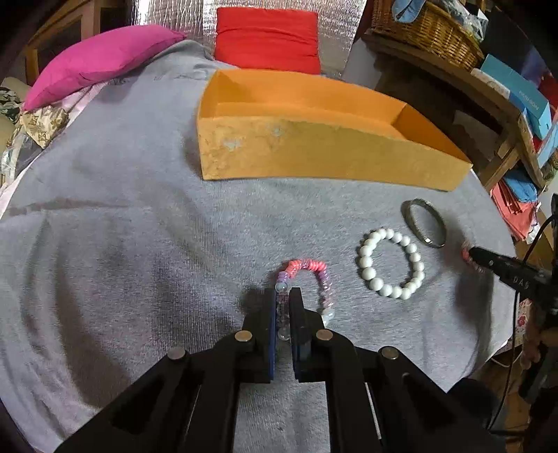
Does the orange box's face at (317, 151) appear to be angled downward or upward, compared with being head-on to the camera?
Downward.
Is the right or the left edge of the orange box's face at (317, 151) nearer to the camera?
The left edge.
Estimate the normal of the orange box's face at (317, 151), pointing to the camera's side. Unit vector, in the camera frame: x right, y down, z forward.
x=0.16, y=0.80, z=-0.58
